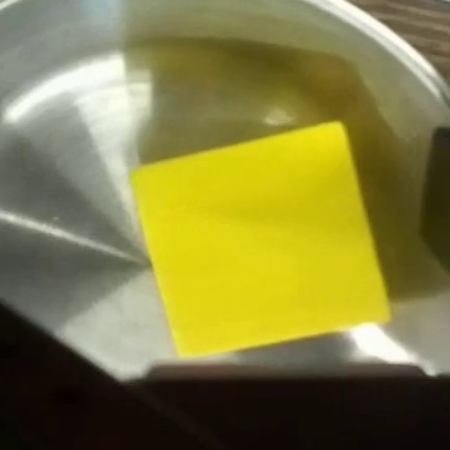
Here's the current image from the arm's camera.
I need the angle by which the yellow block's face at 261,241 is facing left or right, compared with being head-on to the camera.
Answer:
6° right
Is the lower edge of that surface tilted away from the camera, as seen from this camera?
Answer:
Yes
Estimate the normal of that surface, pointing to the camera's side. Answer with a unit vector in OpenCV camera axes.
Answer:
x=0.07, y=0.26, z=-0.96
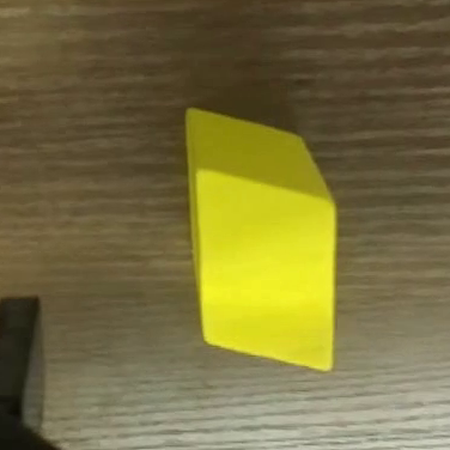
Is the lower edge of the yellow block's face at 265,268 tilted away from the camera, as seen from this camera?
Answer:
Yes
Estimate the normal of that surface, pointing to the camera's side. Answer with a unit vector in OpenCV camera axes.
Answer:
x=-0.04, y=0.43, z=-0.90
